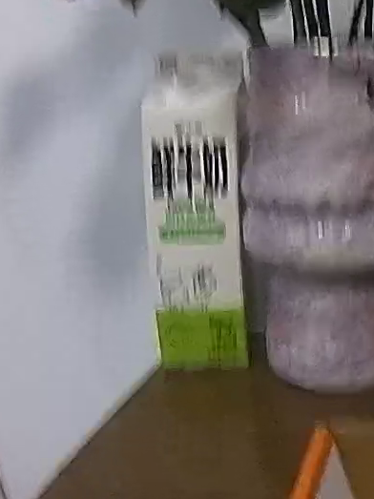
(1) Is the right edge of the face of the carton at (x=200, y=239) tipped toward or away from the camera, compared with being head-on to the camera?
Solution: Toward
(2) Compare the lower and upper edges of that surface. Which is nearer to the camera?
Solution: Upper
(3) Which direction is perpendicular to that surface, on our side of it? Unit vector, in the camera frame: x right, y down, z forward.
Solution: [-0.22, 0.27, -0.94]
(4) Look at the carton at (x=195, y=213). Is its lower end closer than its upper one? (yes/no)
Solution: No
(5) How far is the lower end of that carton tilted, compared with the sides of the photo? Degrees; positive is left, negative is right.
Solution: -4
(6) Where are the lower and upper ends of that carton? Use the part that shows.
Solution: (x=213, y=371) and (x=189, y=53)
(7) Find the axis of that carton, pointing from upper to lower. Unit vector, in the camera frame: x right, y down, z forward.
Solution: [0.11, 0.96, 0.24]
